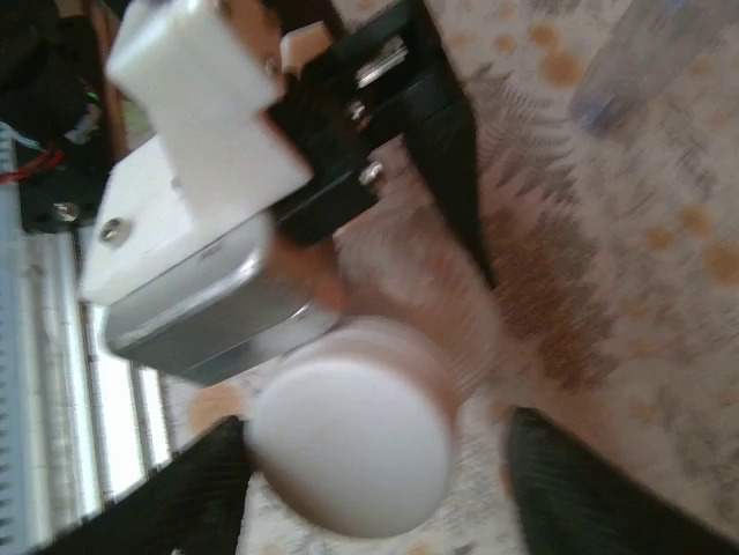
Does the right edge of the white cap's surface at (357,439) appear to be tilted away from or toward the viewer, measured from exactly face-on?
toward
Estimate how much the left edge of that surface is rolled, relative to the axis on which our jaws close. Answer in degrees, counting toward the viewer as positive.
-7
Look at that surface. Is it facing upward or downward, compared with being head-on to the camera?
down
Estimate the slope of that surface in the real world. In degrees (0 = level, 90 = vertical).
28 degrees
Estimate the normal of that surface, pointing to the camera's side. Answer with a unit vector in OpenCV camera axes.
[-0.14, 0.15, -0.98]
